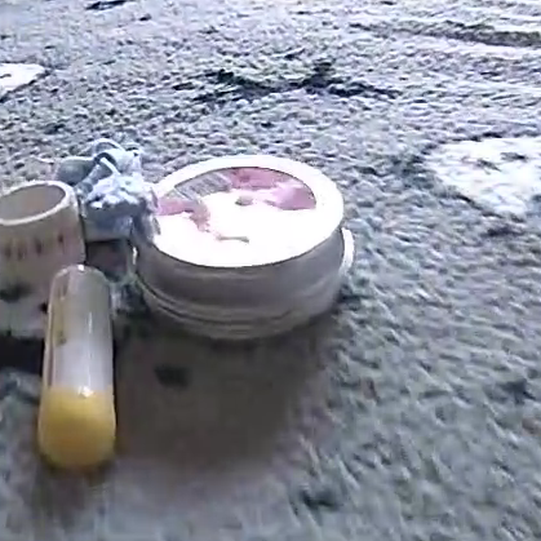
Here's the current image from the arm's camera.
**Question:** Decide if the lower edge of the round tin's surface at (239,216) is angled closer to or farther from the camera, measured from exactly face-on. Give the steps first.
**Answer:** Normal (right, down, forward): x=-0.04, y=-0.79, z=-0.62
Result: closer

